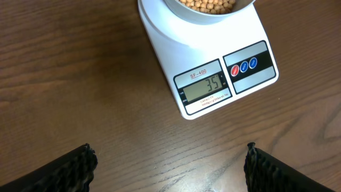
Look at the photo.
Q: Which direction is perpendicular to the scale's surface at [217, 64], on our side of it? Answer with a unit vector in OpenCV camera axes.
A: x=0.15, y=0.03, z=-0.99
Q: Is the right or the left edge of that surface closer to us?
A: the left edge
